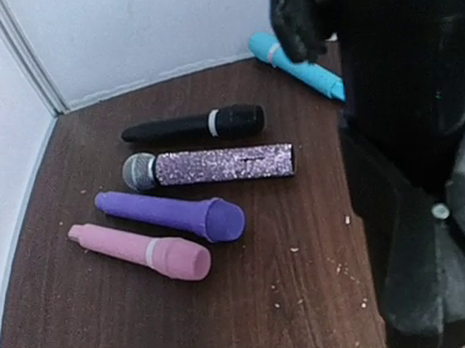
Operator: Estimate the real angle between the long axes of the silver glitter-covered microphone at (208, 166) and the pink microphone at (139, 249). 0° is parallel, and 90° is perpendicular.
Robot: 18 degrees
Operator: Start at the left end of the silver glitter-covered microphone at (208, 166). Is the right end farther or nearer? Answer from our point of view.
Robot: nearer
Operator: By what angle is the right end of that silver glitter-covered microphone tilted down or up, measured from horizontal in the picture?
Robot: up by 6 degrees
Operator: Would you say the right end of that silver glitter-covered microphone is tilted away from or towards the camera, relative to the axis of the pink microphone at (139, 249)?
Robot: away from the camera
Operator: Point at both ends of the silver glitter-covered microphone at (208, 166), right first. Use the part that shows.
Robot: (293, 159) and (123, 176)
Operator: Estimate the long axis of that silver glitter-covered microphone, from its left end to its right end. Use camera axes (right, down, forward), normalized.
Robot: [0.95, -0.08, -0.31]
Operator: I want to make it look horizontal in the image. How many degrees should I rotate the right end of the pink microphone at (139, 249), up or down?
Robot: turn it up by 14 degrees
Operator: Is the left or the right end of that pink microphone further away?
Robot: the left end
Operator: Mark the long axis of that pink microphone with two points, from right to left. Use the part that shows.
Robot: (210, 266) and (68, 231)
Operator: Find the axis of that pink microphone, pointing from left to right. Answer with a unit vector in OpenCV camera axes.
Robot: [0.83, 0.08, -0.55]
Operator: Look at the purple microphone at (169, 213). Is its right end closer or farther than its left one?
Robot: closer
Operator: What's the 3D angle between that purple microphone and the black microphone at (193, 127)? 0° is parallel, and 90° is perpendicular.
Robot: 11 degrees
